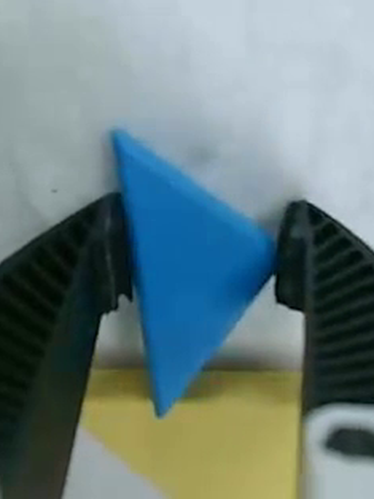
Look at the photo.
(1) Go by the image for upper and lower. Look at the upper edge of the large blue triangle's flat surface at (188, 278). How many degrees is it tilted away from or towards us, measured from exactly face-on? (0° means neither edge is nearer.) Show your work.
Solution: Normal (right, down, forward): (0.04, 0.39, -0.92)
Result: towards by 25°
